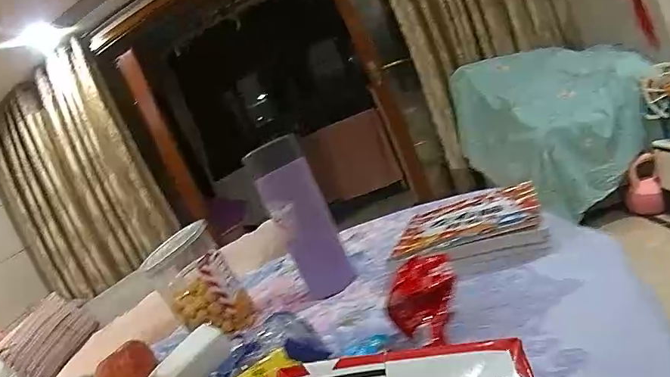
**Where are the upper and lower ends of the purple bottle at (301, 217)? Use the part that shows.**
(266, 143) and (337, 292)

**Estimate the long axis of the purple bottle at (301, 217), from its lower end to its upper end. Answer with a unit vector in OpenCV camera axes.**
x=-0.41, y=-0.91, z=-0.07

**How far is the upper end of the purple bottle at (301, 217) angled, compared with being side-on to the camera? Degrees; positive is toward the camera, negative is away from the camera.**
6

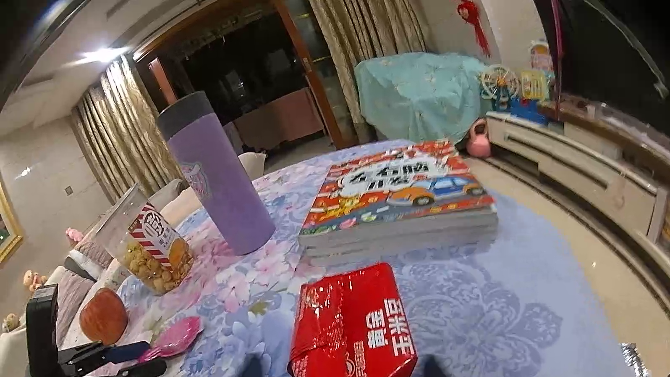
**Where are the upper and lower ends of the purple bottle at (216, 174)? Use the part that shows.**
(176, 101) and (261, 246)

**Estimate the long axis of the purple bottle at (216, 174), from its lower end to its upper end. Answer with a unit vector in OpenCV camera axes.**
x=-0.35, y=-0.87, z=-0.35

